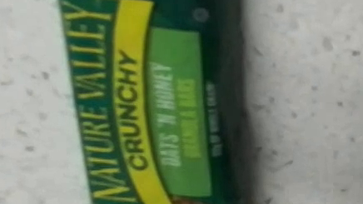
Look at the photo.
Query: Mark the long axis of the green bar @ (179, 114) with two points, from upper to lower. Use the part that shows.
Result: (171, 28) and (187, 198)
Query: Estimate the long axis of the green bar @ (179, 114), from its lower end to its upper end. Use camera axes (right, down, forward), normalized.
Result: x=-0.05, y=-0.93, z=-0.37
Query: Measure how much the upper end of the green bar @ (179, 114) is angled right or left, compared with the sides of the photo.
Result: left by 5°
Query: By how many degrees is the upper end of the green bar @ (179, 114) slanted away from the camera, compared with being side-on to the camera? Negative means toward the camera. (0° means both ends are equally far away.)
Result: -23
